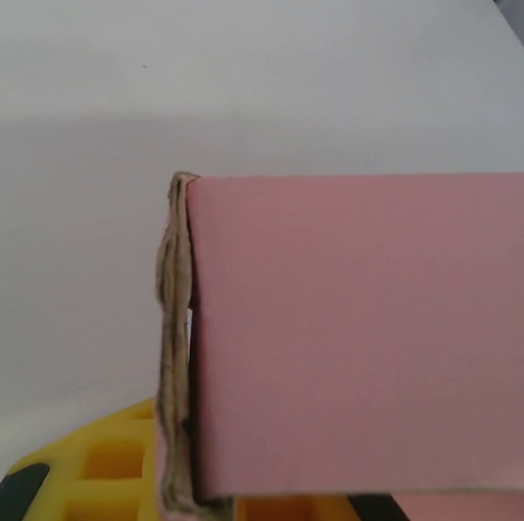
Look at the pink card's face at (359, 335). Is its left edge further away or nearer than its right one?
nearer

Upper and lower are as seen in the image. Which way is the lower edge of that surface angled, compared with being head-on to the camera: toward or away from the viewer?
toward

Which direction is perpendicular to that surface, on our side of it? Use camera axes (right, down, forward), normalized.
x=0.20, y=-0.39, z=-0.90

